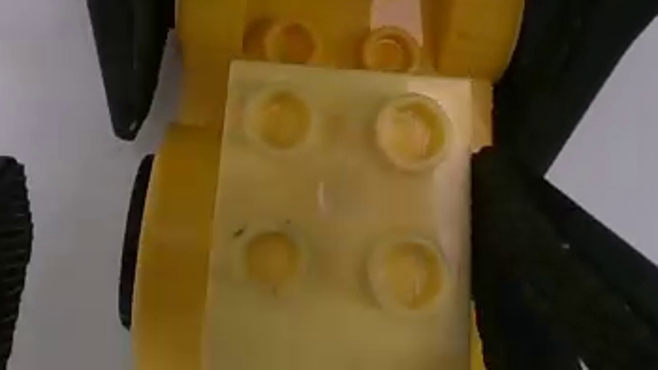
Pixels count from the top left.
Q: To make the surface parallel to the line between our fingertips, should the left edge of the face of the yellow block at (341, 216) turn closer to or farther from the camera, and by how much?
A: turn it 2° closer to the camera
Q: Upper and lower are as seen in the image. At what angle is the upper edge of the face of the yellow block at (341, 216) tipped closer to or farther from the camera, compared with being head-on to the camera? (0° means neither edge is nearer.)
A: 5° closer to the camera
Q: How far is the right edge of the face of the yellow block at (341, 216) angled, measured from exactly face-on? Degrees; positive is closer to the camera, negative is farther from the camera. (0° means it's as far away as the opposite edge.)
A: -5
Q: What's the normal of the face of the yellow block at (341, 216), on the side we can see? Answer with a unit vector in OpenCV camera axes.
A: x=0.06, y=0.05, z=-1.00
